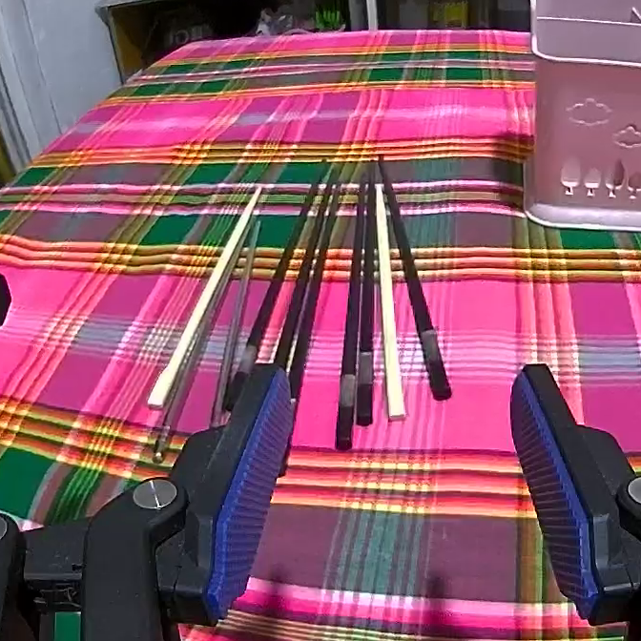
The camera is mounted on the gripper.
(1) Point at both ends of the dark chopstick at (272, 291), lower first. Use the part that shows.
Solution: (229, 409) and (319, 174)
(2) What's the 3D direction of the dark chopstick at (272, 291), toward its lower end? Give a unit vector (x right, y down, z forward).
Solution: [-0.20, 0.69, -0.69]
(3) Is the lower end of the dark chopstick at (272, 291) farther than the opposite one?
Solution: Nope.
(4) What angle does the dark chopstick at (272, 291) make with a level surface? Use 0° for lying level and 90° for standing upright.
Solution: 0°.
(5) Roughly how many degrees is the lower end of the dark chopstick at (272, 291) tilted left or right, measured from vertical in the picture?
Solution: Left by 21°.
